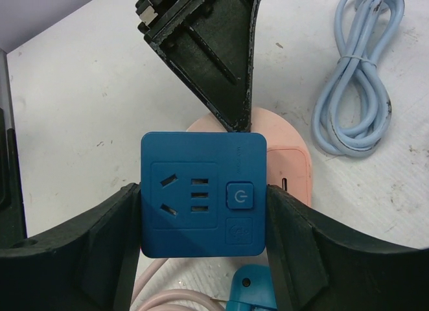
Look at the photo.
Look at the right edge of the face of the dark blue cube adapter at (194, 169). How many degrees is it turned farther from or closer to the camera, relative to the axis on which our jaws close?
farther from the camera by 3 degrees
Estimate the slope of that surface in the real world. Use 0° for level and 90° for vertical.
35 degrees
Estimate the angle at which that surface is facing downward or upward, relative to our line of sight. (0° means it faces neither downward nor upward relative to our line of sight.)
0 degrees
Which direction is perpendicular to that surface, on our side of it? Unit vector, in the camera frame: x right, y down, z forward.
[0.08, -0.05, -1.00]
